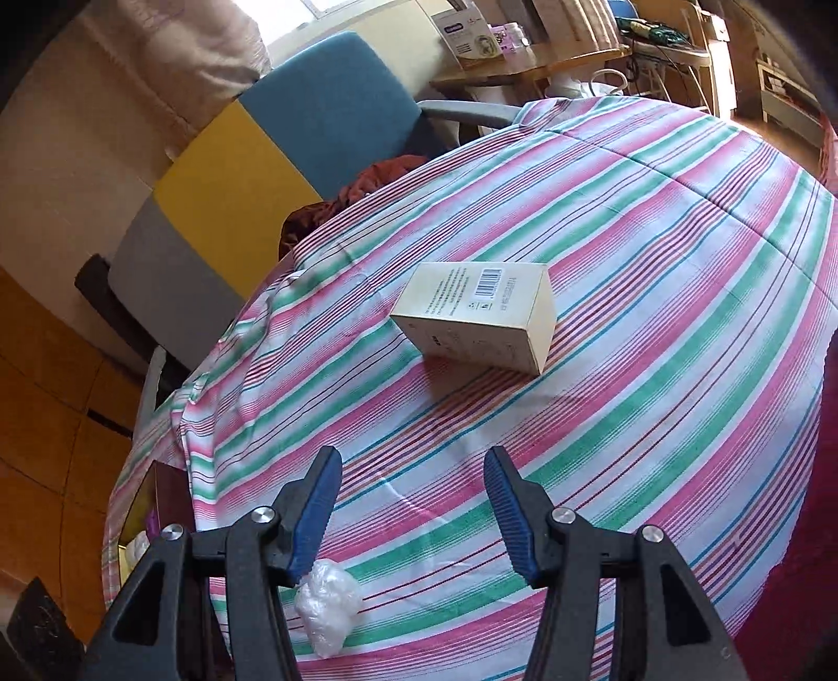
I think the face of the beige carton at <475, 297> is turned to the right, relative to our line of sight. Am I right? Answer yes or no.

no

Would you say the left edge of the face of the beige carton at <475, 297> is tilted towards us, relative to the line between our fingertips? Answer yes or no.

no

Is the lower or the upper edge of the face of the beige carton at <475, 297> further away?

upper

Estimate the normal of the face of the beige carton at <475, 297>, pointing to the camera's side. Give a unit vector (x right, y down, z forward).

(-0.46, -0.53, -0.71)

